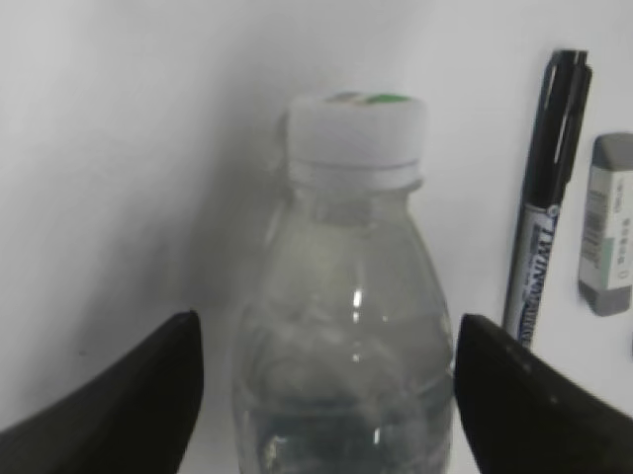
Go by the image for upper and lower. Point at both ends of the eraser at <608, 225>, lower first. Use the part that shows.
<601, 315> and <614, 133>
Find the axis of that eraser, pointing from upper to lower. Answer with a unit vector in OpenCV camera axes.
(0.14, 0.92, 0.37)
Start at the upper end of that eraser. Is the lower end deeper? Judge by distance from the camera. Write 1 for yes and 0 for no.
1
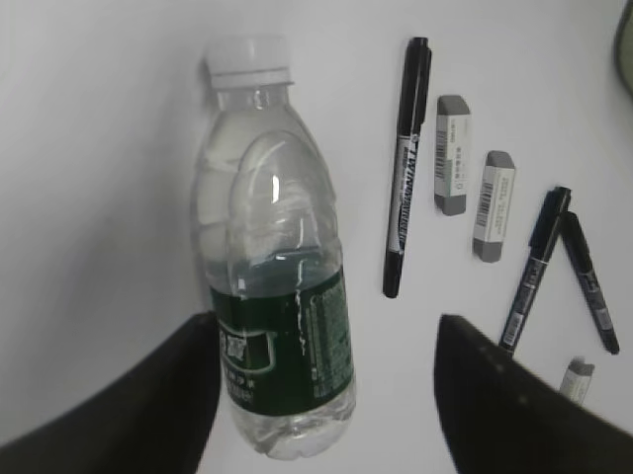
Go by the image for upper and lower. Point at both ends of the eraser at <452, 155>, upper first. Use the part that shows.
<455, 94> and <449, 214>
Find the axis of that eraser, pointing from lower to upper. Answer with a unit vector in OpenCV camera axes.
(-0.03, -0.95, -0.31)
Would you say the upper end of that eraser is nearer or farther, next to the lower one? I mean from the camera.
nearer
